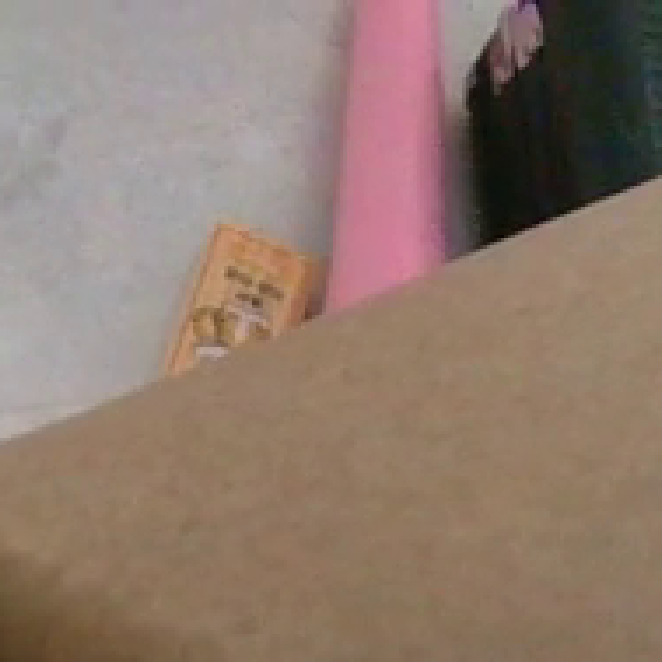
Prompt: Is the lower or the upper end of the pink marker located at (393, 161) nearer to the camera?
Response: The lower end

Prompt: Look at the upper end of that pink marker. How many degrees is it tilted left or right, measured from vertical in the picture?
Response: 3 deg right

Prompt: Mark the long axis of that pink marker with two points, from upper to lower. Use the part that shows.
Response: (402, 1) and (384, 309)

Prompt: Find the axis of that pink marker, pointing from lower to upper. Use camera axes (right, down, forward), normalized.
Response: x=0.04, y=-0.77, z=0.64

